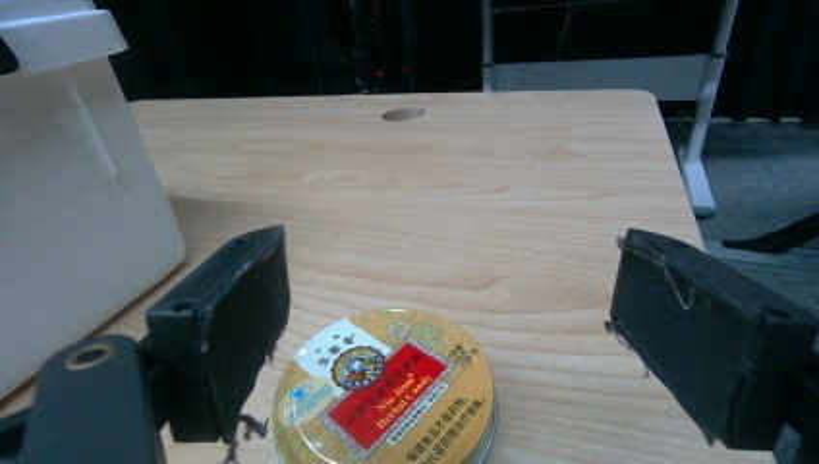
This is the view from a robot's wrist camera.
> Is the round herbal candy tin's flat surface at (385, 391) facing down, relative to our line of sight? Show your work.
Normal (right, down, forward): (-0.11, -0.84, -0.54)
Result: No.
